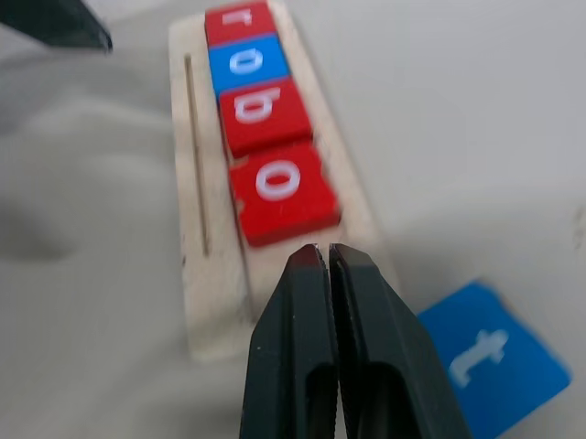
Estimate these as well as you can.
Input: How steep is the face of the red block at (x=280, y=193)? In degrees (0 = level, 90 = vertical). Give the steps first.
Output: Normal (right, down, forward): x=-0.09, y=-0.51, z=-0.85
Up: x=-0.10, y=-0.51, z=-0.85
Result: 1 degree
